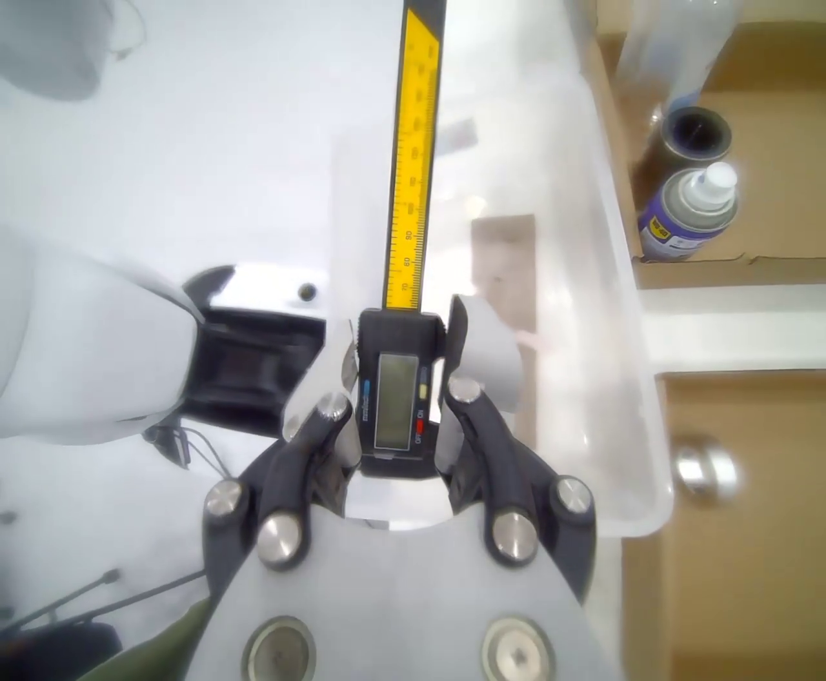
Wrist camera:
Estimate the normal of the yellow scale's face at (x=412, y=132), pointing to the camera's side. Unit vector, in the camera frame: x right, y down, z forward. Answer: x=0.05, y=0.23, z=-0.97
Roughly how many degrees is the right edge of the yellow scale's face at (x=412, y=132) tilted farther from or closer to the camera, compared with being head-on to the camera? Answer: 3° farther from the camera.
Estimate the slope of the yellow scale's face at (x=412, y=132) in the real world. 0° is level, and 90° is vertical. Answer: 29°.
